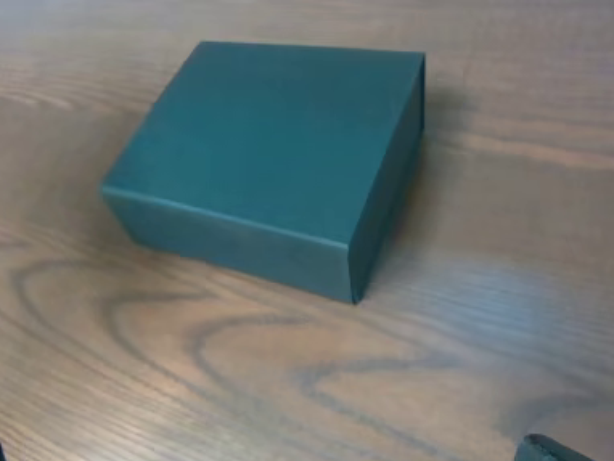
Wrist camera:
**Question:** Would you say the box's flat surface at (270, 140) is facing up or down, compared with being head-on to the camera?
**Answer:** Up

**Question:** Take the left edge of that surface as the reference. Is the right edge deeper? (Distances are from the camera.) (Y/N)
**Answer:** N

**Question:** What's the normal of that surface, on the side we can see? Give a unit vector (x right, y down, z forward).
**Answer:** x=-0.16, y=-0.57, z=-0.81

